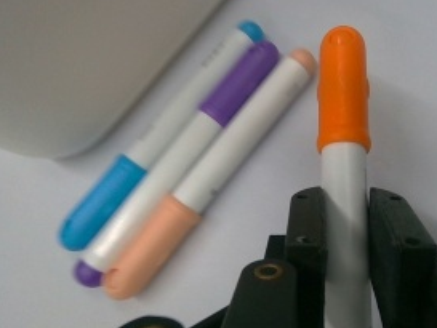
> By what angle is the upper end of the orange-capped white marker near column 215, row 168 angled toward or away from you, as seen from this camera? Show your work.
Ends: upper column 308, row 52; lower column 112, row 297
Axis, lower to upper (right, down, forward): (0.61, -0.79, 0.08)
Result: 4° away from me
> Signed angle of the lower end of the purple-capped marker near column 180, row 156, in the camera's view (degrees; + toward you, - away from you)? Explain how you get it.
Ends: lower column 76, row 280; upper column 272, row 45
Axis, upper to lower (right, down, forward): (-0.62, 0.78, -0.07)
Result: 2
